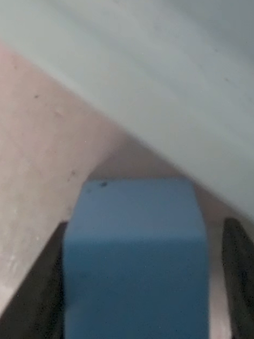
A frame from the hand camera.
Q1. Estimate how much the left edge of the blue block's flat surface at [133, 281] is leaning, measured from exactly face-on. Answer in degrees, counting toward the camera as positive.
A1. -1

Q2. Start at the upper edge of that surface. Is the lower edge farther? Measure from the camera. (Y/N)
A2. Y

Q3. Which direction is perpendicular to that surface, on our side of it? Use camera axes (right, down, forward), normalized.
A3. x=-0.04, y=0.22, z=-0.97

